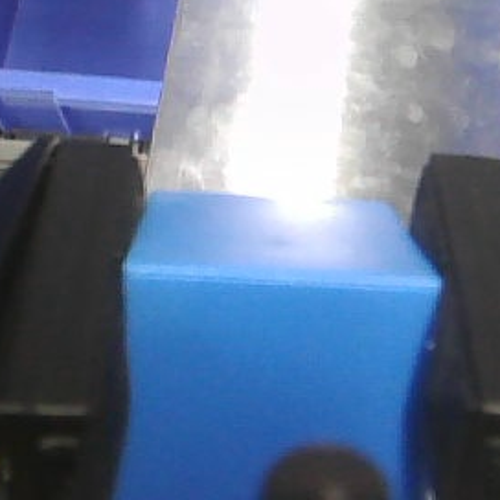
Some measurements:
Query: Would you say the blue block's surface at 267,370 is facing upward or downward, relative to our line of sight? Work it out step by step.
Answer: Normal (right, down, forward): [0.03, 0.42, -0.90]
Result: Down
